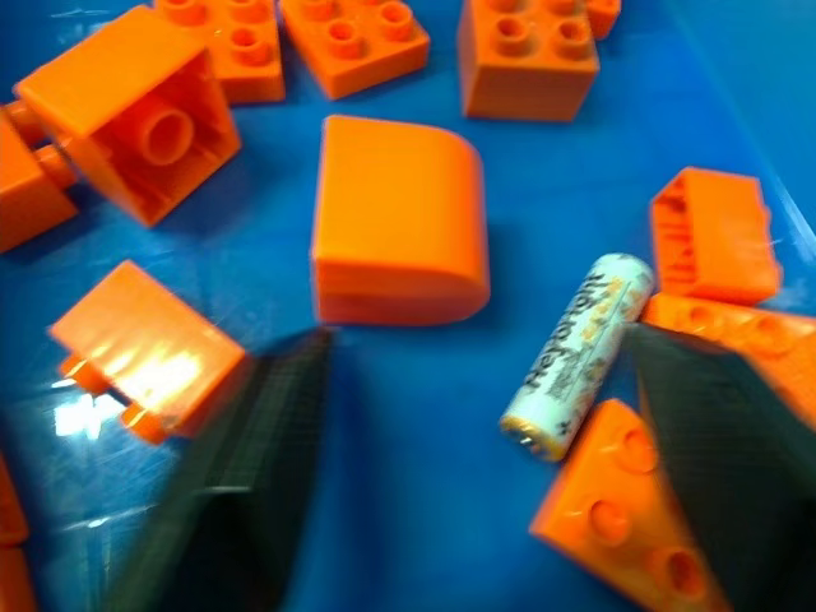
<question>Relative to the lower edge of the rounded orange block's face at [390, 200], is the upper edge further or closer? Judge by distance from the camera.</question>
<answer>further</answer>
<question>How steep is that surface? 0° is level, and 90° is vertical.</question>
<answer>2°</answer>
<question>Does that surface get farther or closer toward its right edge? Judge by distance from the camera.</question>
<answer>farther</answer>
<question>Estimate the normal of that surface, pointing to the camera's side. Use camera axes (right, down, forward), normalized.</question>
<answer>x=0.15, y=-0.38, z=-0.91</answer>
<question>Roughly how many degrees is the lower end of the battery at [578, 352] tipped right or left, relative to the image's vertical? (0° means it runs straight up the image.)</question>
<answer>27° left</answer>
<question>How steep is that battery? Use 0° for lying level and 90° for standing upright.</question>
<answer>2°</answer>
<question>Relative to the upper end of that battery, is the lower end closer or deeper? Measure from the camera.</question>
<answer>closer</answer>
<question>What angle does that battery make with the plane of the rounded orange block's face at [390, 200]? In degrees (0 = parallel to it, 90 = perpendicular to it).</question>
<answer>1°</answer>
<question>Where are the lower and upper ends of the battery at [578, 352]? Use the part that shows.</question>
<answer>[529, 448] and [628, 253]</answer>
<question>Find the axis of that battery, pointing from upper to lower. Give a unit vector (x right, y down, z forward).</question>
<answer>x=-0.53, y=0.75, z=-0.38</answer>
